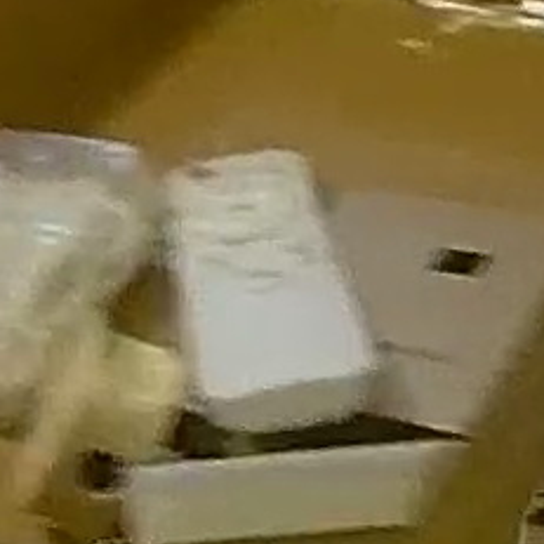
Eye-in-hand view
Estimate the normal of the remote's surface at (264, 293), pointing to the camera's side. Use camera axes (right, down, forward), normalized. x=-0.16, y=-0.90, z=-0.41
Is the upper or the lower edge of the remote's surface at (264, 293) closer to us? The lower edge
